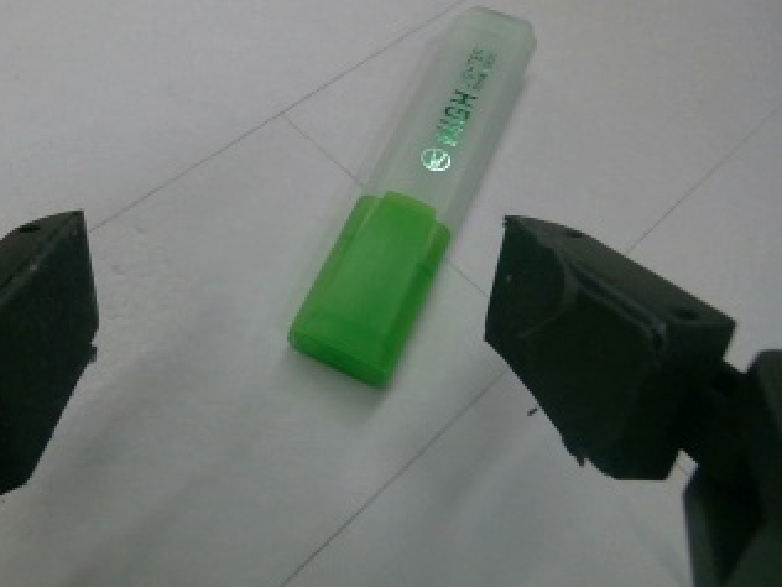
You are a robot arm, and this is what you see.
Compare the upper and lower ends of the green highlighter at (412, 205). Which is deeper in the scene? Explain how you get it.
Ends: lower (335, 367); upper (502, 13)
Axis, upper to lower (right, down, forward): (-0.36, 0.80, -0.47)
Result: upper
